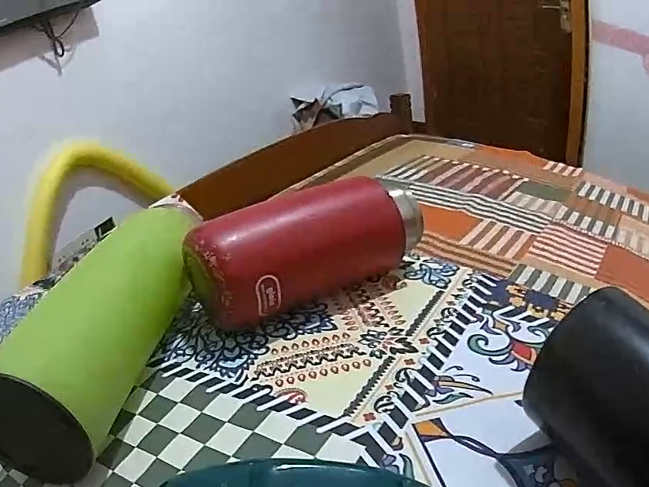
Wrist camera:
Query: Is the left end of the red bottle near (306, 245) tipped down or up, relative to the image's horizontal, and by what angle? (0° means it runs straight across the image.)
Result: 20° down
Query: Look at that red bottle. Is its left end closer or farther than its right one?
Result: Closer
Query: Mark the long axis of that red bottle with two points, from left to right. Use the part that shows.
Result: (195, 291) and (420, 209)
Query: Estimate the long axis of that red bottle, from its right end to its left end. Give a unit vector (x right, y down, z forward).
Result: x=-0.84, y=0.33, z=-0.43
